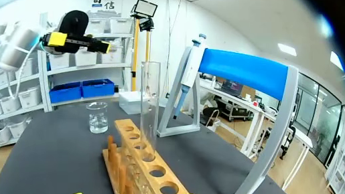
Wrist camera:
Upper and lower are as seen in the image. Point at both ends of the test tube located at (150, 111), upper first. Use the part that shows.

(151, 61) and (147, 161)

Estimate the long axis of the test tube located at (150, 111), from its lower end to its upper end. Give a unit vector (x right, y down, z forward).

(0.11, -0.97, -0.22)

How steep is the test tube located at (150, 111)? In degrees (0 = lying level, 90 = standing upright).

89°

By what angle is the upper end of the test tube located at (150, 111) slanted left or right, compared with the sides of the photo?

3° right

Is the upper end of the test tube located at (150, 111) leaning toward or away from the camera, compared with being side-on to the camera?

toward the camera

